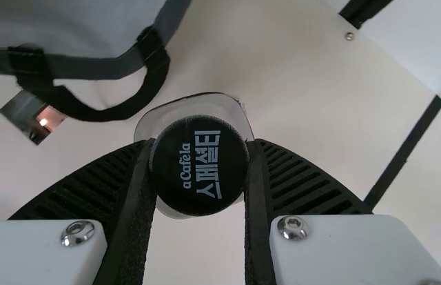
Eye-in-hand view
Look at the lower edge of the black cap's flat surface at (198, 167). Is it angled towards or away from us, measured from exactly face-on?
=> Away from us
